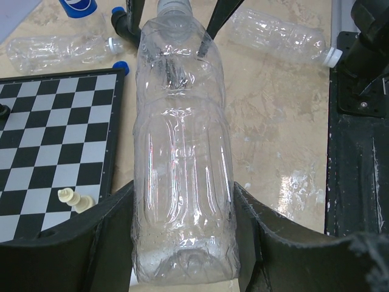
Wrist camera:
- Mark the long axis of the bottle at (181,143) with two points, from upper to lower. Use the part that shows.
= (177,0) and (186,284)
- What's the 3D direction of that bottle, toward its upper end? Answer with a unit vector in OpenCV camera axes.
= x=-0.05, y=-0.92, z=0.39
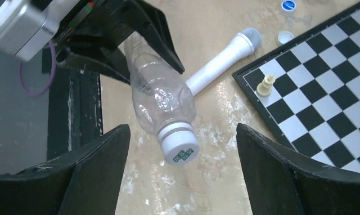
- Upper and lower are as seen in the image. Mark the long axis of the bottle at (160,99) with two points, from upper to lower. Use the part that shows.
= (132,33) and (186,163)
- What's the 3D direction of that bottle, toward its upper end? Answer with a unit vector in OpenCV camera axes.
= x=-0.35, y=-0.74, z=0.57
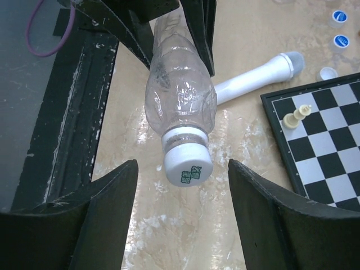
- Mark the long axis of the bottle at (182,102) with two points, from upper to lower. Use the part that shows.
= (172,7) and (190,186)
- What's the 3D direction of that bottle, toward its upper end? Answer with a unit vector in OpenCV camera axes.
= x=-0.08, y=-0.87, z=0.49
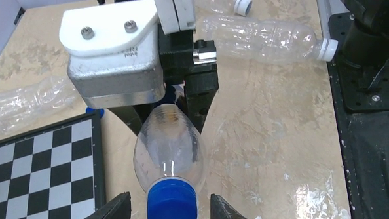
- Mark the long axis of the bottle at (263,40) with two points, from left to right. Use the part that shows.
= (198,30) and (335,51)
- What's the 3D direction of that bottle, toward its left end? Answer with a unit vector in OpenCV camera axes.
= x=-0.89, y=-0.25, z=0.39
